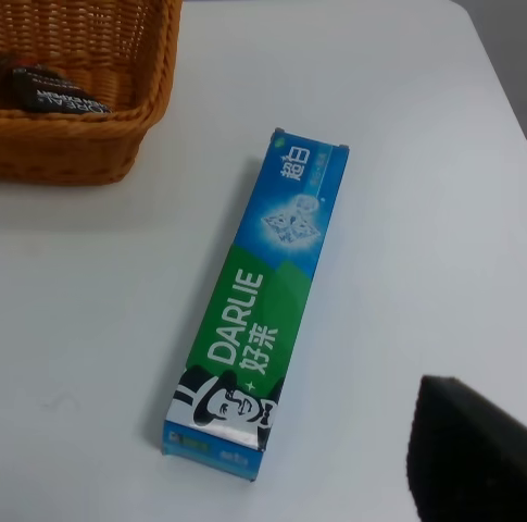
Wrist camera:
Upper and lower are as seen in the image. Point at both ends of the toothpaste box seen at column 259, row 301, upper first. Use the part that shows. column 316, row 138 and column 202, row 467
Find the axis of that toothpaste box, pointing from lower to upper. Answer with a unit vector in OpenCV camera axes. (0.27, -0.76, 0.59)
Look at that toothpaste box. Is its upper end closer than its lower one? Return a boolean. False
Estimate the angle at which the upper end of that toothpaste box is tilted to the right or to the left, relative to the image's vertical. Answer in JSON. {"direction": "right", "degrees": 19}
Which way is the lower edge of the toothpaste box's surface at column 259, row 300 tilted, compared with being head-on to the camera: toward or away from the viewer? Toward
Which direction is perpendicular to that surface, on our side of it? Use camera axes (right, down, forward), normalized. (0.08, -0.59, -0.80)
